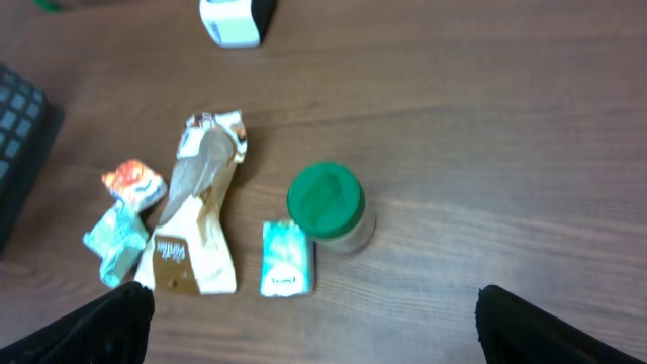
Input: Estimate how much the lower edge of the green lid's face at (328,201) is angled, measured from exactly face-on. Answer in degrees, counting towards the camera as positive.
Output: 19
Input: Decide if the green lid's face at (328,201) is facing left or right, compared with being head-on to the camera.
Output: left
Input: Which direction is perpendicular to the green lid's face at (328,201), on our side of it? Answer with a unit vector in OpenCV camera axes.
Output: (-0.29, -0.36, -0.88)
